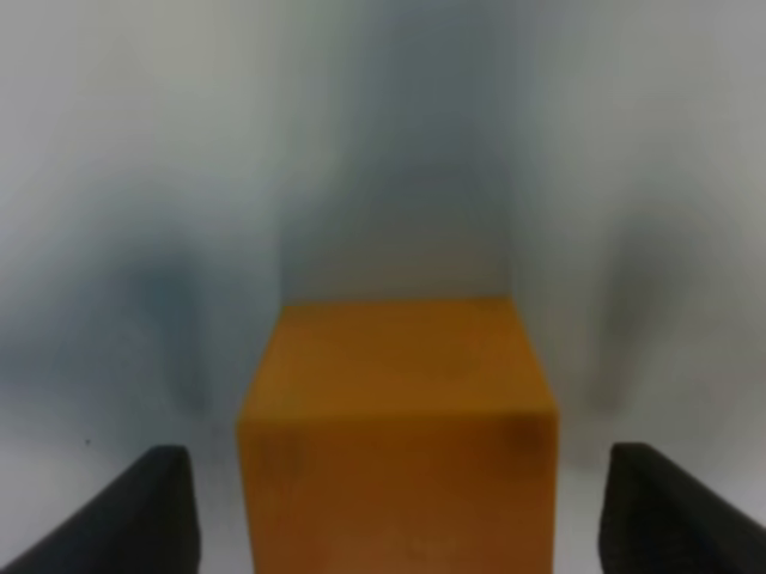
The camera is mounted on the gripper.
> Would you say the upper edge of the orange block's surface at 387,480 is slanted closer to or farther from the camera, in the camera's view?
Closer to the camera.
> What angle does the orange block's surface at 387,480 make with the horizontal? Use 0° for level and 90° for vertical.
0°.
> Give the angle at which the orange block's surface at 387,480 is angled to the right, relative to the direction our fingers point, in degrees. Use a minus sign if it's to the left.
0
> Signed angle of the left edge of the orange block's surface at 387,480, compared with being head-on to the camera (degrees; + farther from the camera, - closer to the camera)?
0
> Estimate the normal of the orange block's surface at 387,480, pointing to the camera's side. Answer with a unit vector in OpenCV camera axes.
x=-0.01, y=0.28, z=-0.96
